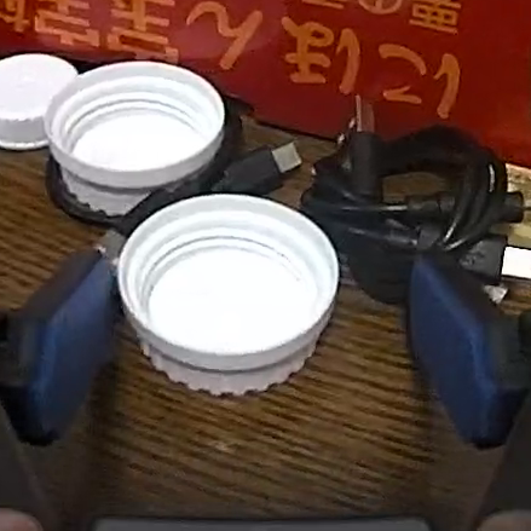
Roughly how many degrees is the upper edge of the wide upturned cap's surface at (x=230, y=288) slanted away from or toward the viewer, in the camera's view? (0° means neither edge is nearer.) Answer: 37° away from the viewer.
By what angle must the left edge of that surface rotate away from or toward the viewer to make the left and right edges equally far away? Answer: Turn it 3° toward the viewer.
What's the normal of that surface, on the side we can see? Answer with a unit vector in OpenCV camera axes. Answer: [-0.02, -0.62, -0.78]
